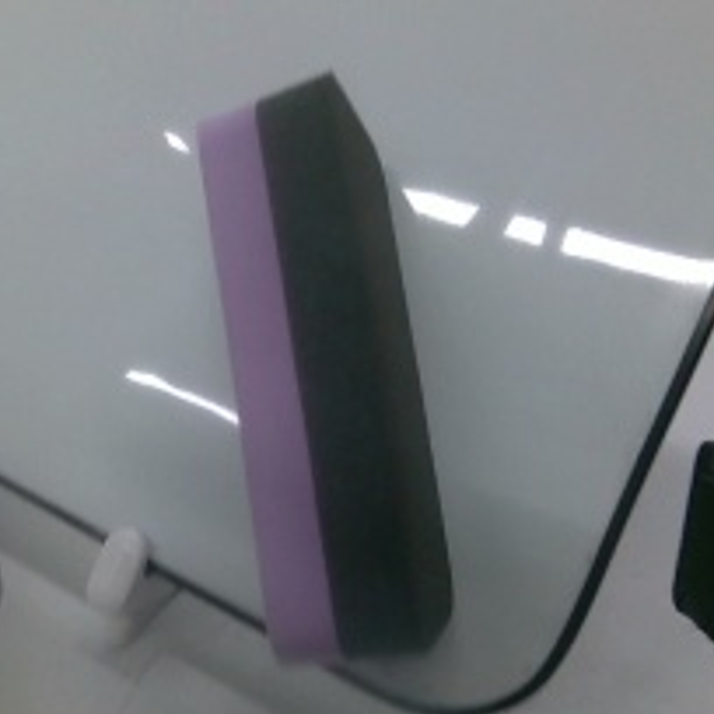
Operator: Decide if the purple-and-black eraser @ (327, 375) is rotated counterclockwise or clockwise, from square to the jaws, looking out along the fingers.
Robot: counterclockwise
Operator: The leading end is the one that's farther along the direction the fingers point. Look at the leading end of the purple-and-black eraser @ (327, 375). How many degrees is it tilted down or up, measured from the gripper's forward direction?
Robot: up by 67°
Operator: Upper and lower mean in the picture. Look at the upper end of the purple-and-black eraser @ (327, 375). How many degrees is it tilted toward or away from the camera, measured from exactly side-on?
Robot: away by 8°
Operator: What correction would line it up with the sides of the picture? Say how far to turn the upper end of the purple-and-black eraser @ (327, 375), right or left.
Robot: turn it right by 10°
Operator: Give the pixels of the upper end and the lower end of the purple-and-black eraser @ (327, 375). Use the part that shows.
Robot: (278, 84) and (375, 657)
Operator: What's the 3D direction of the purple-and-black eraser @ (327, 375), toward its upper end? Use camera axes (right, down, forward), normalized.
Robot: [-0.17, -0.98, 0.14]
